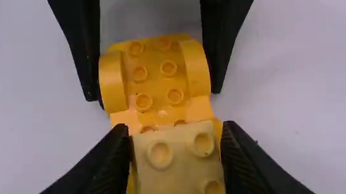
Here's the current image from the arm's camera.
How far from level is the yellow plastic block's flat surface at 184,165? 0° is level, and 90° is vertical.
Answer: 14 degrees
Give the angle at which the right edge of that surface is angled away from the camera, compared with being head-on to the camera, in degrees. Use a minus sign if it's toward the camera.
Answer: 12
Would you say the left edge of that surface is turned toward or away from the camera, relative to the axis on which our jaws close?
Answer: toward the camera
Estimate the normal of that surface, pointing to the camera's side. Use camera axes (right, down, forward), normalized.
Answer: x=0.16, y=-0.13, z=-0.98
